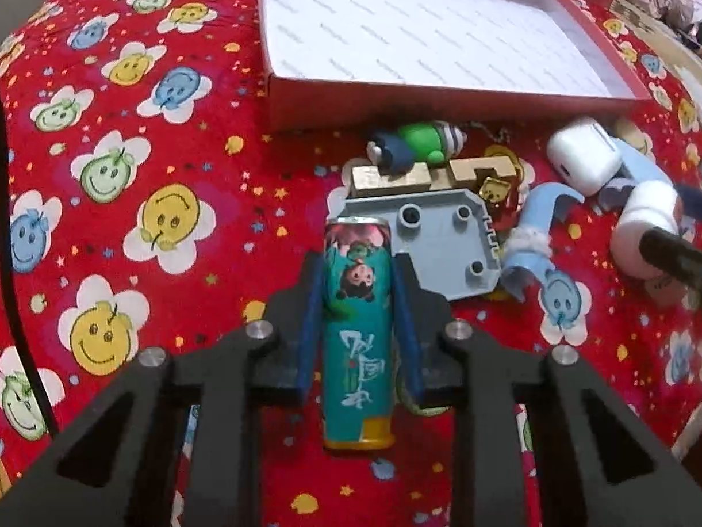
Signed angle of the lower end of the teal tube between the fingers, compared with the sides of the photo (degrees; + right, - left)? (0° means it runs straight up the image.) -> -1
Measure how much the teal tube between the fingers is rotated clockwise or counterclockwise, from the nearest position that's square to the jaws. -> 1 degree clockwise.
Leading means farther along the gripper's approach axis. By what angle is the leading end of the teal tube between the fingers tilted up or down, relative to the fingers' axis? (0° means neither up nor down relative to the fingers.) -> 50 degrees up.
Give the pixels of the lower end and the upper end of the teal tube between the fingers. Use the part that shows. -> (x=356, y=449) and (x=359, y=218)
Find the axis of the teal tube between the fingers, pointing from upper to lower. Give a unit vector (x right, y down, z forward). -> (-0.01, 0.98, -0.18)
